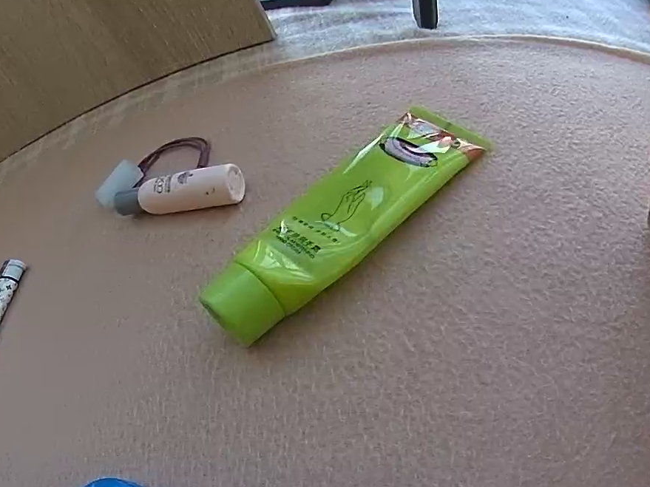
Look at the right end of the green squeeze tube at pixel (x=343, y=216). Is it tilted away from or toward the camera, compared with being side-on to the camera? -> Away
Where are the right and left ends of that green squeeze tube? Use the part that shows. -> (x=465, y=115) and (x=221, y=326)
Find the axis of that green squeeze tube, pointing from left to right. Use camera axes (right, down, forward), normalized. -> [0.66, -0.61, 0.43]
